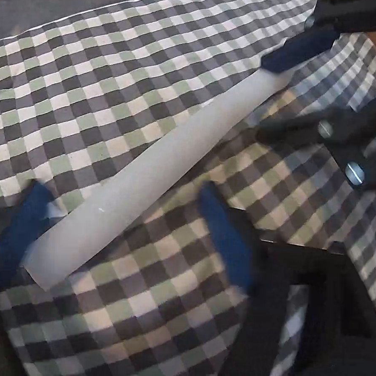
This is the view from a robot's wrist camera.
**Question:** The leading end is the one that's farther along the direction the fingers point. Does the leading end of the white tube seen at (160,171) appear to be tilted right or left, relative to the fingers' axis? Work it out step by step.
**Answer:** Ends: right (282,57); left (26,270)
Axis, left to right (right, down, forward): [0.68, -0.63, 0.38]
Fingers: [-0.24, -0.51, 0.83]
Result: Right

